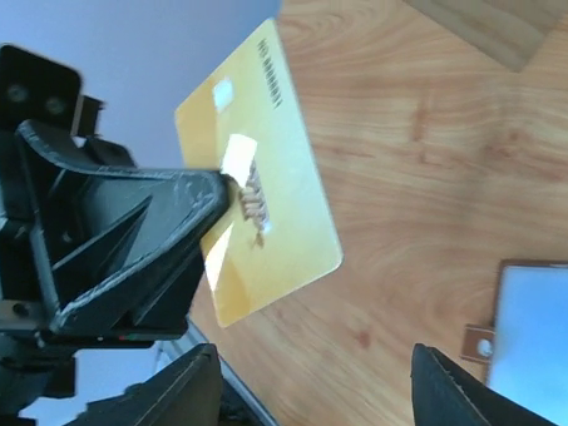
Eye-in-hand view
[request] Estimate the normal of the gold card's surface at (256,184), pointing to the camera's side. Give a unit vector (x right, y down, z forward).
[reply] (-0.69, -0.16, -0.71)
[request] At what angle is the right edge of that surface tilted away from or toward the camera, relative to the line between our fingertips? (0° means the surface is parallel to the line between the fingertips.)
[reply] 39 degrees toward the camera.
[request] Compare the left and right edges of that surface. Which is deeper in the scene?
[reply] The left edge.
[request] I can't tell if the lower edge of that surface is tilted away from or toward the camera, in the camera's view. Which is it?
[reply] Toward the camera.
